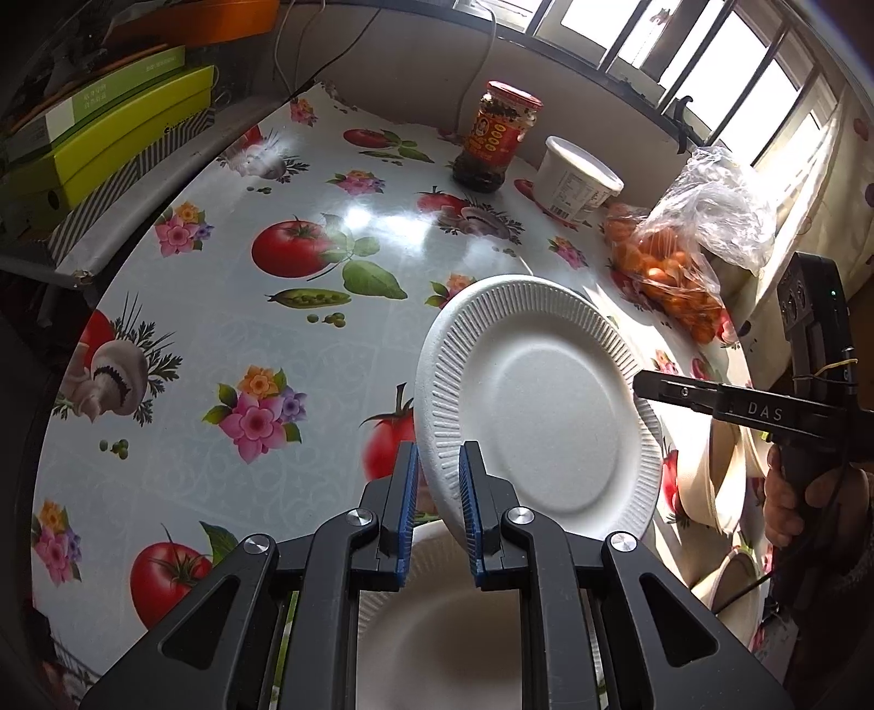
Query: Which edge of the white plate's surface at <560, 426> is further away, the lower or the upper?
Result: Upper
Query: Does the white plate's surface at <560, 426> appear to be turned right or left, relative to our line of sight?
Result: Right
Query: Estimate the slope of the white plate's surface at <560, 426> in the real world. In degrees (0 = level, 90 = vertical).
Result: 8 degrees
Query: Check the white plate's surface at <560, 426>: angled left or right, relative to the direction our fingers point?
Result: Right
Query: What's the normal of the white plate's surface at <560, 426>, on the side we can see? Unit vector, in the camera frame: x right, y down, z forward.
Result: [0.35, -0.40, -0.85]
